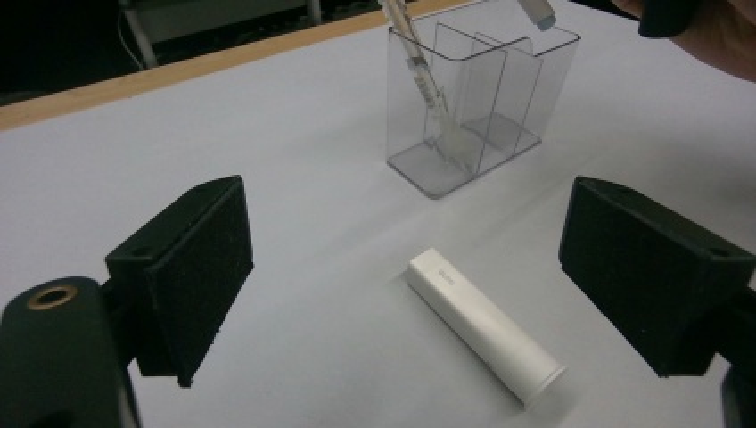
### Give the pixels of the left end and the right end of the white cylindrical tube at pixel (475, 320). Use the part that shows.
(412, 262) and (547, 387)

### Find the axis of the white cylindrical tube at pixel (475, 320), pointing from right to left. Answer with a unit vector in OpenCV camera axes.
x=-0.60, y=-0.53, z=0.60

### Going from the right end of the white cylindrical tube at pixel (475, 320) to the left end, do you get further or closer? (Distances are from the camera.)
further

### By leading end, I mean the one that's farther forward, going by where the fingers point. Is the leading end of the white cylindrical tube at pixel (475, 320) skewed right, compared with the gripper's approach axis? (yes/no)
no

